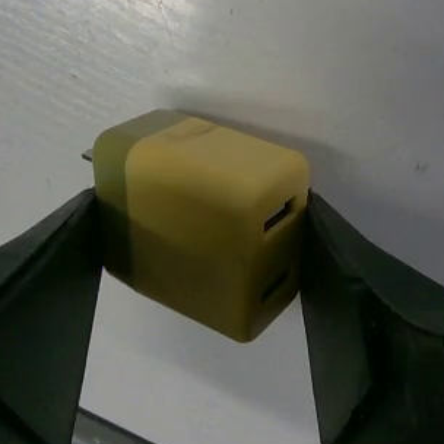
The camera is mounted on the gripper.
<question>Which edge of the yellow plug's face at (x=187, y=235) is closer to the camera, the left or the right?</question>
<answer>Right</answer>
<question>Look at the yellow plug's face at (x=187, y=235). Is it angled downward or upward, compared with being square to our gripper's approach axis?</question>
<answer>Up</answer>
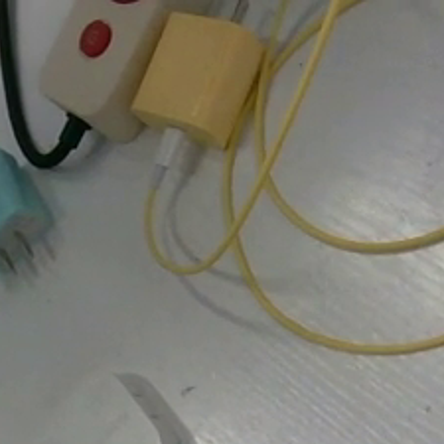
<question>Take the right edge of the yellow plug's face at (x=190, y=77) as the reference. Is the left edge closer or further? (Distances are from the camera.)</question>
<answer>Further</answer>
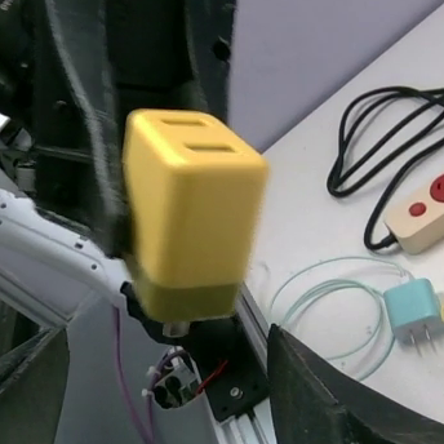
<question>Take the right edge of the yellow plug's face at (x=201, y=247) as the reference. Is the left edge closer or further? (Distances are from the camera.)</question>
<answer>Closer</answer>
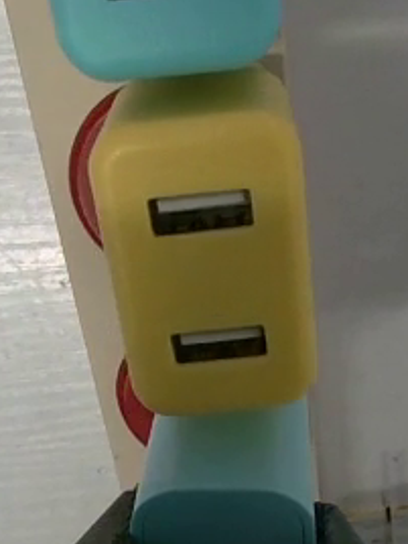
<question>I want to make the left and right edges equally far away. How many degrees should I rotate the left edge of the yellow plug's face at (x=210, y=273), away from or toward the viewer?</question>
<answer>Turn it toward the viewer by 2°</answer>
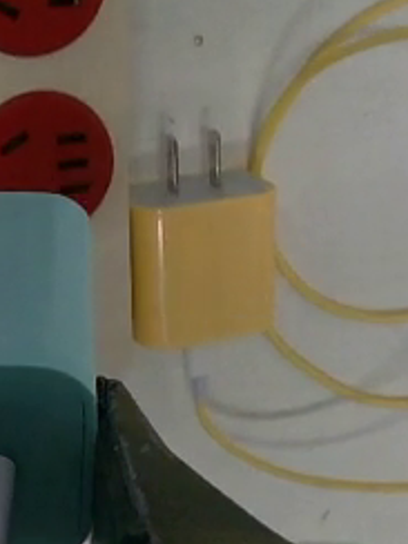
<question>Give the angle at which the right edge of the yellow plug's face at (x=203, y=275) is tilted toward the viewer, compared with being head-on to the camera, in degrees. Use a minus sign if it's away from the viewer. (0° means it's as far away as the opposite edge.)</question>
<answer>-23</answer>
